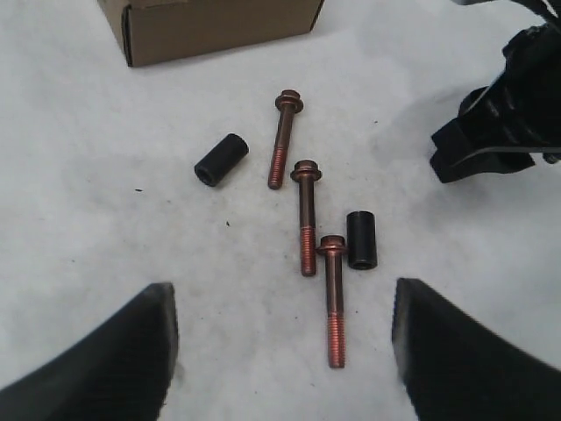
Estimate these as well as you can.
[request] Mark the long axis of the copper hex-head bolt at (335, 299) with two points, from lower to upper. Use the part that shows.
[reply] (337, 368) and (333, 235)
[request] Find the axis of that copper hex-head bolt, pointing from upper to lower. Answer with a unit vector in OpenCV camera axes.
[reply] (-0.02, 0.94, -0.35)
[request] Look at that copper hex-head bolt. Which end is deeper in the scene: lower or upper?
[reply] Upper.
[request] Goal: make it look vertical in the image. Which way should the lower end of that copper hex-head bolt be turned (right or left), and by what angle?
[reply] Turn it 2 degrees left.
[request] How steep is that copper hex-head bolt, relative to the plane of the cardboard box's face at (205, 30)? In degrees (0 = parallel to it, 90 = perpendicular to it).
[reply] 63 degrees.
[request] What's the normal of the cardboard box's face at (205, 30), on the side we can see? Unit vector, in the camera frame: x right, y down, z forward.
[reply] (0.44, 0.87, -0.23)
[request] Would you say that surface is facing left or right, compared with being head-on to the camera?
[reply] Right.
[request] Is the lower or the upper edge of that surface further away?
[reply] Lower.
